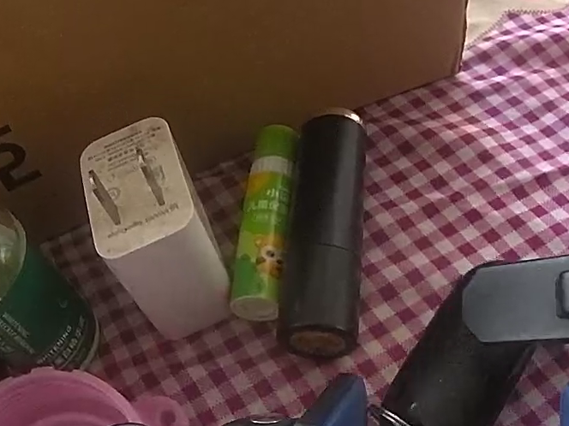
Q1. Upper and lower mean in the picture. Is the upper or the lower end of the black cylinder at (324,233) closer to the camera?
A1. lower

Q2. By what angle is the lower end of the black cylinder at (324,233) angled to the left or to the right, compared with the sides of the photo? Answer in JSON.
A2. {"direction": "left", "degrees": 5}

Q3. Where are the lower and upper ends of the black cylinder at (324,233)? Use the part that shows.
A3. (314,358) and (337,109)

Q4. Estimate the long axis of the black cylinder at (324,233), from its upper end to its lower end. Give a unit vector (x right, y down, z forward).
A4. x=-0.12, y=0.82, z=-0.56

